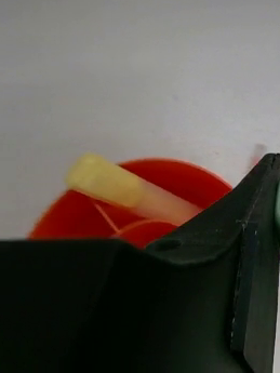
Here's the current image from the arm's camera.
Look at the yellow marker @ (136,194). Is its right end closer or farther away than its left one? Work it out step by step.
Ends: right (196,219); left (71,167)
Axis, left to right (right, down, forward): [0.72, 0.36, 0.60]
Result: Farther away.
